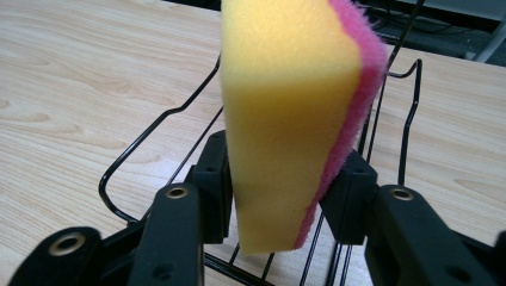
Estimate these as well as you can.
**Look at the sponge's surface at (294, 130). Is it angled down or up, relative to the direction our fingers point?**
down

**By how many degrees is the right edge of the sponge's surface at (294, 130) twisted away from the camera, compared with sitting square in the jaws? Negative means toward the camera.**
-3

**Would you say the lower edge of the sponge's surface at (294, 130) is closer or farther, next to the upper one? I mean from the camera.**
farther

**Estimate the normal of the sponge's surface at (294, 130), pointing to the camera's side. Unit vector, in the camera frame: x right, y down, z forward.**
x=-0.06, y=0.79, z=-0.61

